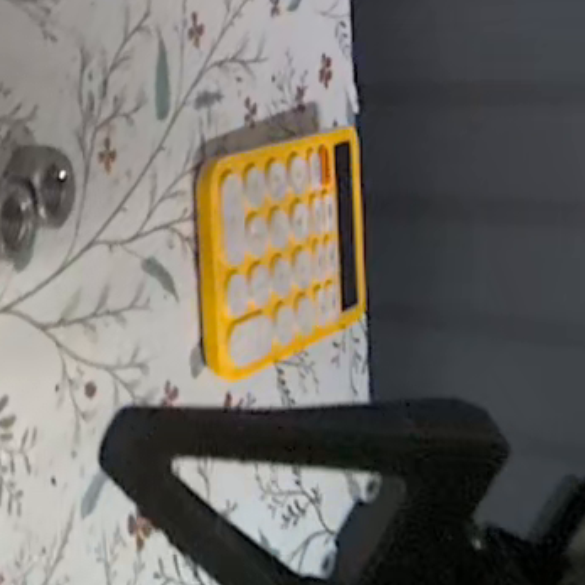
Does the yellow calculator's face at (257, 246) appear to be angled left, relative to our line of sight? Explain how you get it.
Normal (right, down, forward): x=0.91, y=0.08, z=-0.41
Result: No.
